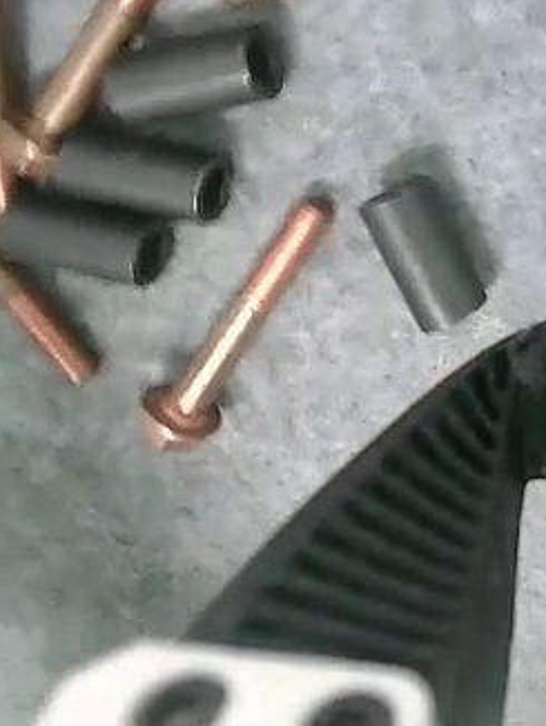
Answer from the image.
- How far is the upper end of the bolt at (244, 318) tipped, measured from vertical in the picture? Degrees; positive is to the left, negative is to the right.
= -33
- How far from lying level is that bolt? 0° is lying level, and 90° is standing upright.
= 5°
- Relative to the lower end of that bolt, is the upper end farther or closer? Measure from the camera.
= Closer
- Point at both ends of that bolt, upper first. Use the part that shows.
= (322, 198) and (160, 449)
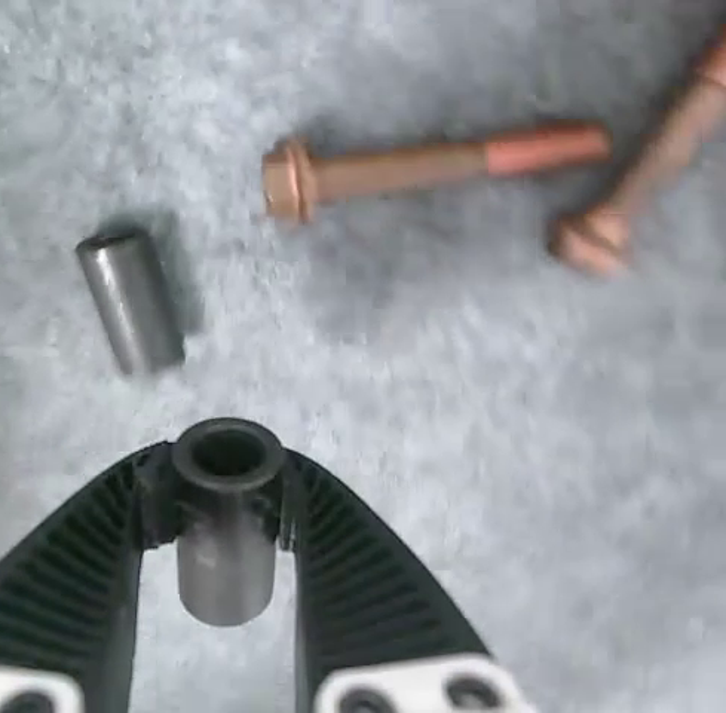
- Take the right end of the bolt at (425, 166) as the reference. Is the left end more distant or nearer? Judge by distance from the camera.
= Nearer
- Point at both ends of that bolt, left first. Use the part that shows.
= (263, 188) and (609, 141)
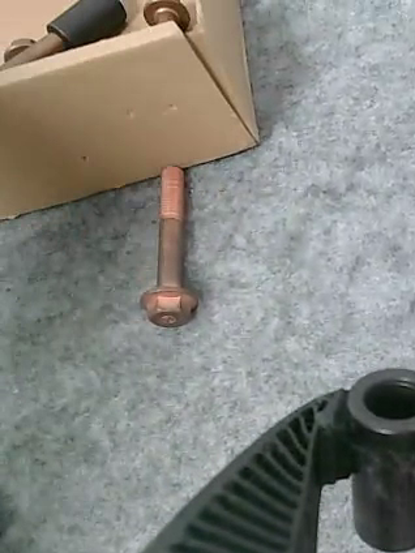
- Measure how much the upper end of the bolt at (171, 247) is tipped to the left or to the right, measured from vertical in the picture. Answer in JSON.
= {"direction": "right", "degrees": 2}
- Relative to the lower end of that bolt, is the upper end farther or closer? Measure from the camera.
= Farther
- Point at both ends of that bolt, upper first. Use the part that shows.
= (174, 167) and (169, 326)
